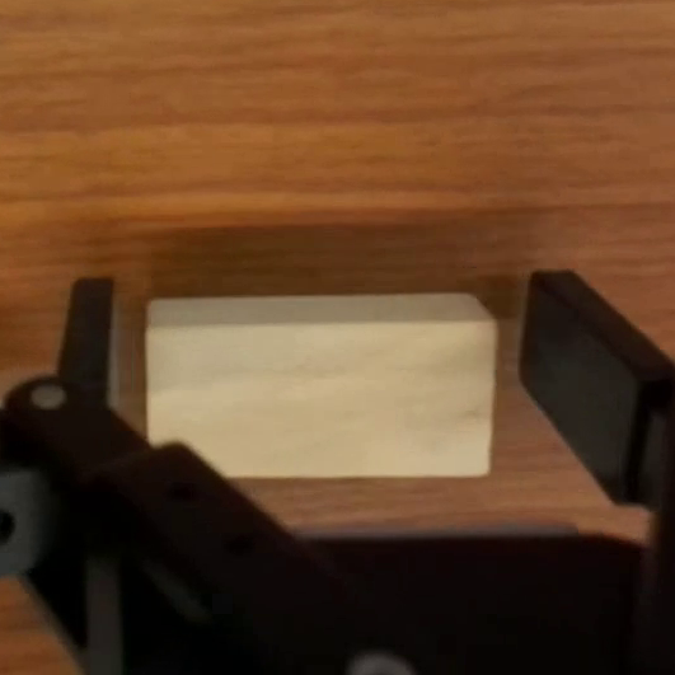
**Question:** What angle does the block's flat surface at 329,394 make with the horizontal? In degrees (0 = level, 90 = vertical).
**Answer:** 2 degrees.

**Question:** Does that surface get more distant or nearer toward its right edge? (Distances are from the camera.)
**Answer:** More distant.

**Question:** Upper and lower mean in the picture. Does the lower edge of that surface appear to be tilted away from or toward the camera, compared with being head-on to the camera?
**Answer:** Away.

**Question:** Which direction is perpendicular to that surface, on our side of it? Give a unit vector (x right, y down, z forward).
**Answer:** [0.15, 0.30, -0.94]

